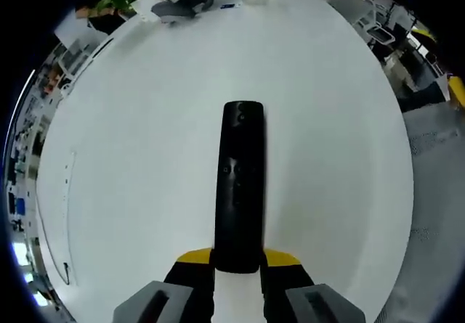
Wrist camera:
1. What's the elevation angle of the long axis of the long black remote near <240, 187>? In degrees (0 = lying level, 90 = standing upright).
1 degree
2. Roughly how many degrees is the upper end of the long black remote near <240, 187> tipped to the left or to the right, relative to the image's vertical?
2 degrees to the right
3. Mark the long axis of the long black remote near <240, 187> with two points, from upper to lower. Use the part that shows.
<244, 100> and <237, 272>
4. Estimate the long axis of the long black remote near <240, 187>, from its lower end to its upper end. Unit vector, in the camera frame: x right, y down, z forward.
x=0.05, y=-0.97, z=0.22
